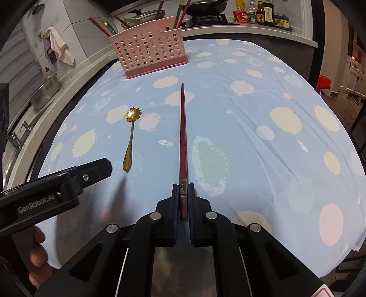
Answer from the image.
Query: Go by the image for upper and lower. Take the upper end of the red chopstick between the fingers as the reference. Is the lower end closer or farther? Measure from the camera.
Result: Closer.
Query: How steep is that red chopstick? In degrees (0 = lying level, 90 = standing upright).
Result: 3°.
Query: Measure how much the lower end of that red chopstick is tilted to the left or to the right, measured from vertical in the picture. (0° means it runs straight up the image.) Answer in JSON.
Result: {"direction": "none", "degrees": 0}
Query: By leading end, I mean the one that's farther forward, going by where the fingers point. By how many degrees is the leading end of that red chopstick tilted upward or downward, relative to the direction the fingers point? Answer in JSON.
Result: {"direction": "up", "degrees": 38}
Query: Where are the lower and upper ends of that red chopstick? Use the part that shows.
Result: (x=183, y=220) and (x=182, y=82)
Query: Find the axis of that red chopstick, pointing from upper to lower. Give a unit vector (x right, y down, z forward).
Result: [0.00, 0.77, -0.64]
